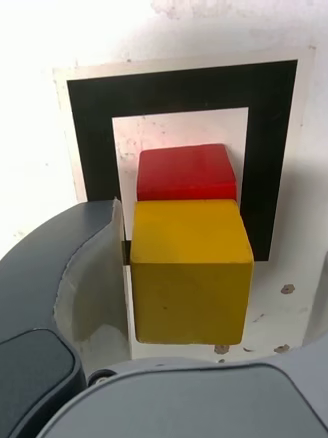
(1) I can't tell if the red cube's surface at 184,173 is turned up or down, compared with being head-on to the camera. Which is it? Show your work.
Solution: Normal (right, down, forward): (-0.08, -0.81, -0.58)
Result: up
